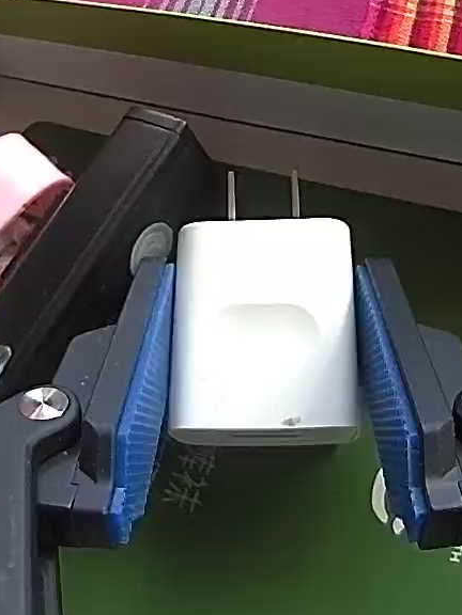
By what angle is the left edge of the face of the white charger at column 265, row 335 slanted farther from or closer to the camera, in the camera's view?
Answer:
Farther by 5 deg
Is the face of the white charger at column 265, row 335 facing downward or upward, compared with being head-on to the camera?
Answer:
Up
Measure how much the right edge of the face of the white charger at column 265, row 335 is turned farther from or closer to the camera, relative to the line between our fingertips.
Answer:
Closer by 5 deg
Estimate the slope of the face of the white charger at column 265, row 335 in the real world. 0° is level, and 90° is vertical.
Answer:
3 deg
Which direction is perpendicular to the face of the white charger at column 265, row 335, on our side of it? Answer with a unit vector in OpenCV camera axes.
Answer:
[-0.12, -0.29, -0.95]
